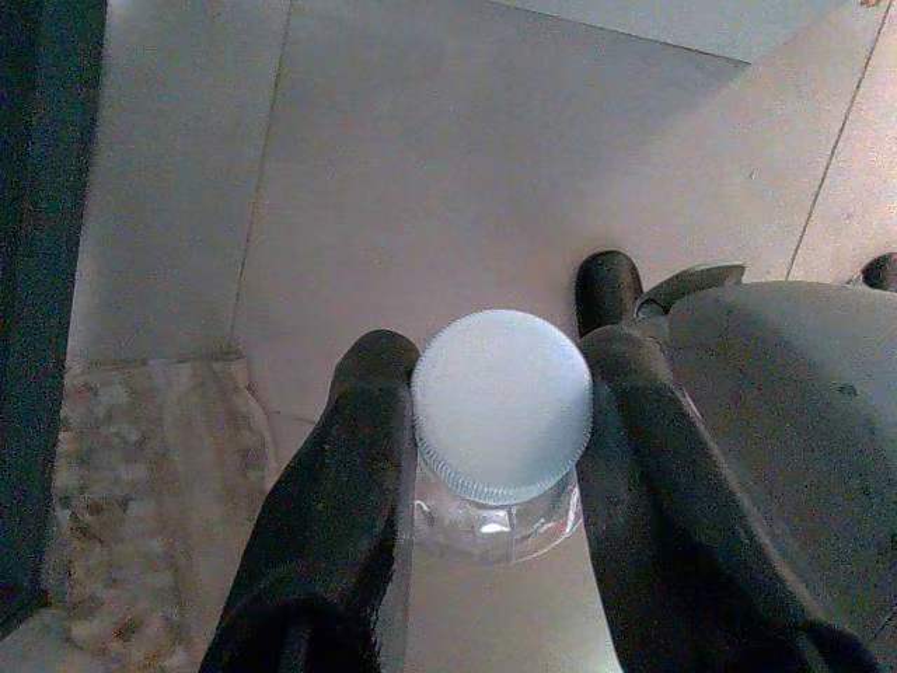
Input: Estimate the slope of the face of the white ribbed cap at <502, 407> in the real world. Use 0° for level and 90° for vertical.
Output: 22°
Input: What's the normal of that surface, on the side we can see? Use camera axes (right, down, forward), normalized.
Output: x=0.00, y=-0.23, z=-0.97
